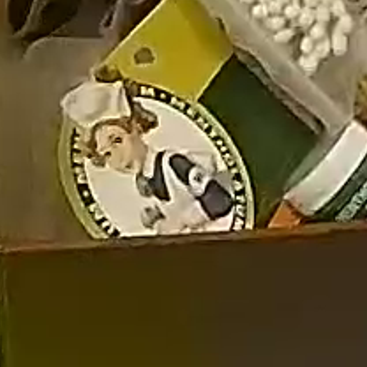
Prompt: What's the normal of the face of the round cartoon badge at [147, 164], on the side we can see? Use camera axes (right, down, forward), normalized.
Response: x=0.55, y=-0.42, z=-0.72

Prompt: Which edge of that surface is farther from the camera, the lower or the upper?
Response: upper

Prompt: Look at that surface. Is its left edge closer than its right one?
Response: yep

